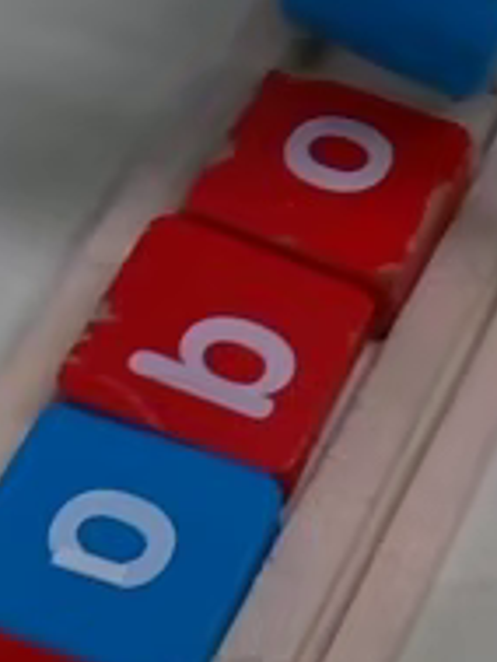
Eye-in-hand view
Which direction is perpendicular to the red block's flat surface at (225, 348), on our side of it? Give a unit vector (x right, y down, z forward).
(0.05, -0.63, -0.78)
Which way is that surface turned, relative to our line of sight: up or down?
up
